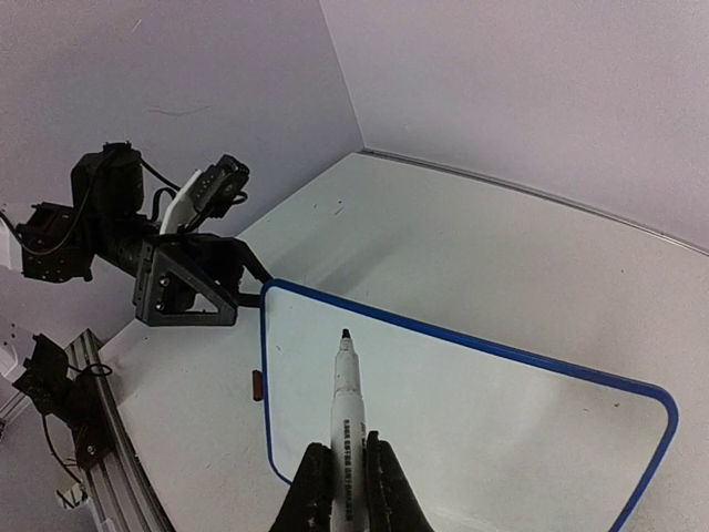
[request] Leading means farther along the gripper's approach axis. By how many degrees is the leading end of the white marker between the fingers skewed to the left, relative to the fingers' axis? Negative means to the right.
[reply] 1
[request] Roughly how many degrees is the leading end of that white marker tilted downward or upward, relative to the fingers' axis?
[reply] down by 3°
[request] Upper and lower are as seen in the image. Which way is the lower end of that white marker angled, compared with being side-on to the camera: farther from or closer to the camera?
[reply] closer
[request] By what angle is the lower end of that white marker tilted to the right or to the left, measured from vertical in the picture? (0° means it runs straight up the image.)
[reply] right by 1°
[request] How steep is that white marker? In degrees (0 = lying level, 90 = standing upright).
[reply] 17°
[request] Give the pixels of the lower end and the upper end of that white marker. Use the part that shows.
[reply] x=350, y=531 and x=345, y=329
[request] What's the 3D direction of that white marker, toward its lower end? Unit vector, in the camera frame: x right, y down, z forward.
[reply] [0.03, 0.40, -0.92]
